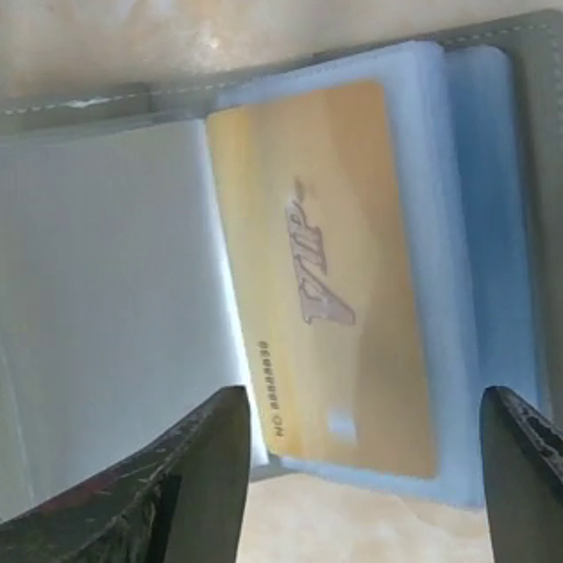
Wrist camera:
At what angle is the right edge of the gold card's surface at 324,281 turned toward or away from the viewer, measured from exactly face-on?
Toward by 41°
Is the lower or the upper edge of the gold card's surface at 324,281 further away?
Lower
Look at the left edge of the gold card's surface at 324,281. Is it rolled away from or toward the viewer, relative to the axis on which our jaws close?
Away
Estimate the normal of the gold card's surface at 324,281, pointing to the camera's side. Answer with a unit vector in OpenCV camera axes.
[-0.68, 0.20, -0.71]
